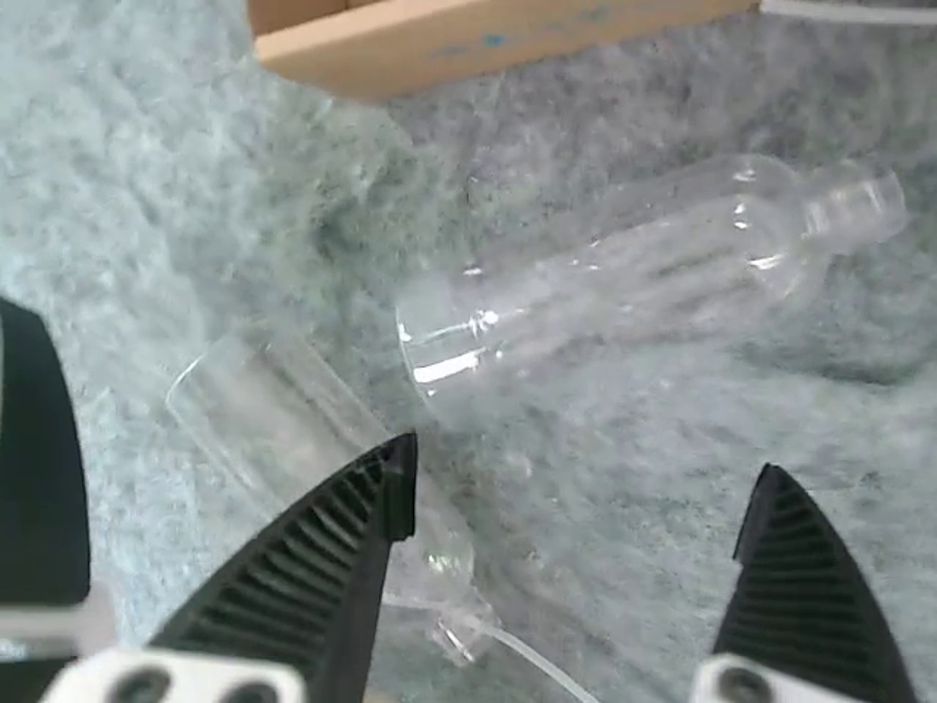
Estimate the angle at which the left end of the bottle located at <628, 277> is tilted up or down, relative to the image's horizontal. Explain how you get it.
Ends: left <406, 363>; right <896, 174>
Result: down by 21°
